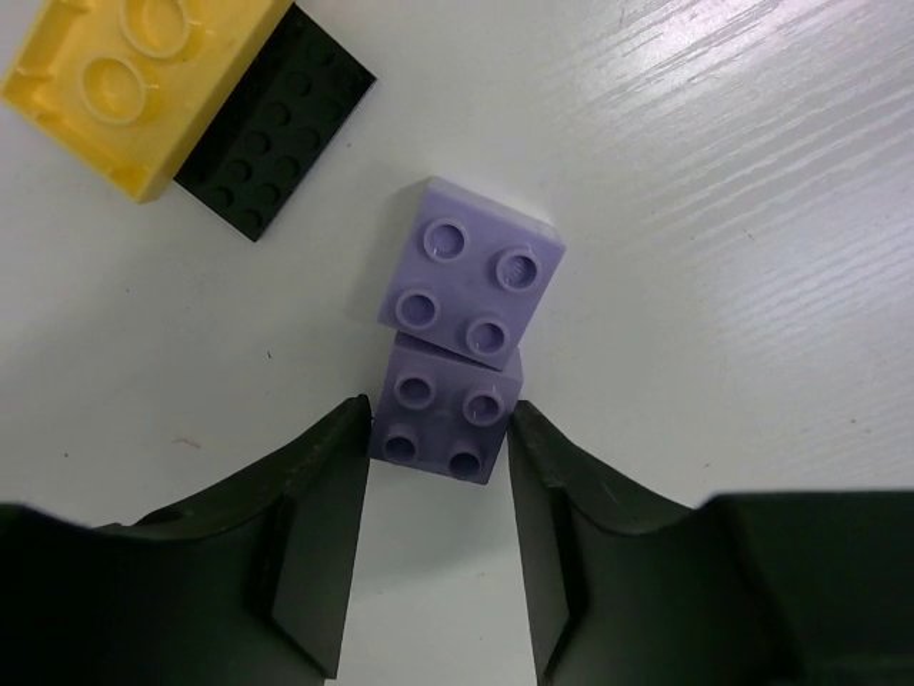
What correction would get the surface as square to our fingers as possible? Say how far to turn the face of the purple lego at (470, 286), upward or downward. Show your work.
Normal (right, down, forward): x=0.01, y=0.33, z=-0.94
Fingers: x=0.00, y=-0.76, z=0.65
Result: turn it down by 30 degrees

